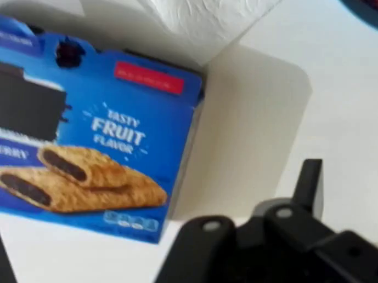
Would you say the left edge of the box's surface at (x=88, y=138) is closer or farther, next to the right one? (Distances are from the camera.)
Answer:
Farther.
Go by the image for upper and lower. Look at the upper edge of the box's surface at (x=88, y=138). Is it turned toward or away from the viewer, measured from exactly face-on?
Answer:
Toward the viewer.
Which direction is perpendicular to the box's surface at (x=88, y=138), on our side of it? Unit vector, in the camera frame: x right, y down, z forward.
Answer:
[-0.22, 0.35, -0.91]
